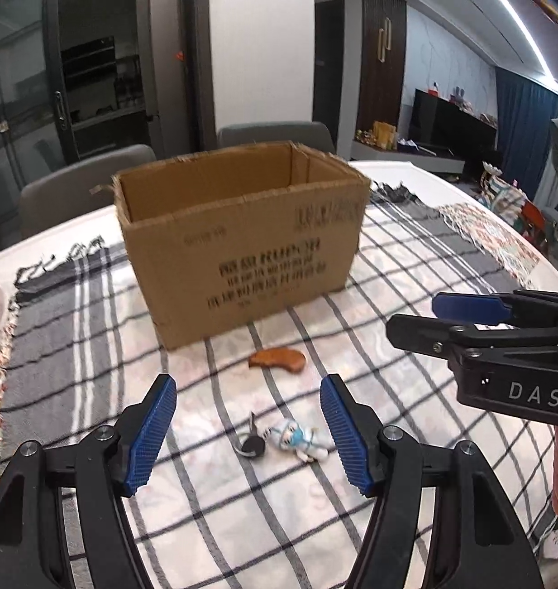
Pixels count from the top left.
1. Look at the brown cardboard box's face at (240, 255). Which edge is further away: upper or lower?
lower
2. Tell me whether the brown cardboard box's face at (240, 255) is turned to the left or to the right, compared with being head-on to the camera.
right
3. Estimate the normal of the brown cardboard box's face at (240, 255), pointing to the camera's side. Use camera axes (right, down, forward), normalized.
[0.47, 0.65, -0.60]
